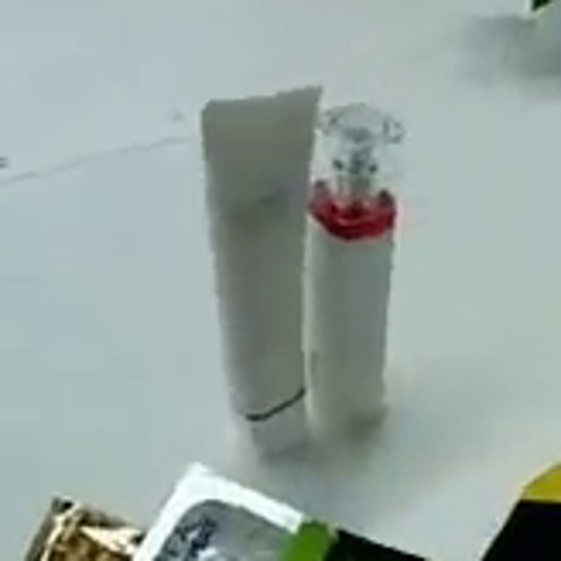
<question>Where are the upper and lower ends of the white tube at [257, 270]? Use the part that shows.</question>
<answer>[259, 86] and [276, 453]</answer>
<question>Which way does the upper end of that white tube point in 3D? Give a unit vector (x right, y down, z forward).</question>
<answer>(0.00, -0.83, -0.56)</answer>
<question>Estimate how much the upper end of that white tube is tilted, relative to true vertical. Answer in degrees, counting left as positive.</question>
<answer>2</answer>
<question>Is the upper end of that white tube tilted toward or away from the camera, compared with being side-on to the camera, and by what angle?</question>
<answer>Toward the camera by 35 degrees.</answer>
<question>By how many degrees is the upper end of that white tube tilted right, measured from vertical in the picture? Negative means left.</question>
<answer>-3</answer>
